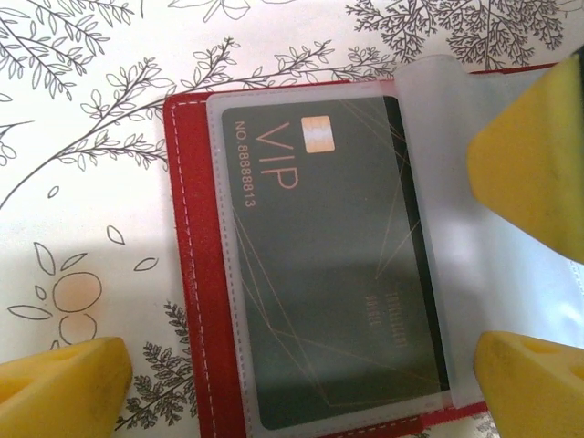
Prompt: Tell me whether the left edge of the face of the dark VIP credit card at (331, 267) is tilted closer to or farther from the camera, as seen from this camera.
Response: closer

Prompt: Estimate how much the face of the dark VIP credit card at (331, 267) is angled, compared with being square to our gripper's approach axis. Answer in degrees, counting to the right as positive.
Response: 9

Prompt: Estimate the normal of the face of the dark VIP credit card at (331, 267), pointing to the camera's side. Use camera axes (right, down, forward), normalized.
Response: x=0.10, y=-0.20, z=-0.97

